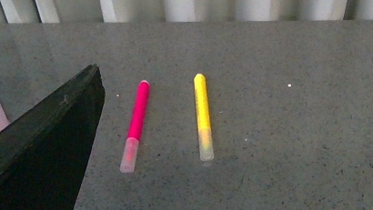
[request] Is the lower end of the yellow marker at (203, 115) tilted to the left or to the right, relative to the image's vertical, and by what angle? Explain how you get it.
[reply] Ends: lower (207, 160); upper (199, 73)
Result: right by 5 degrees
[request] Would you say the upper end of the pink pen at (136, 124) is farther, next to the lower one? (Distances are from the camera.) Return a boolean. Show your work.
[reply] Ends: upper (146, 80); lower (126, 172)
Axis, lower to upper (right, down, forward): x=0.06, y=-0.78, z=0.62
Result: true
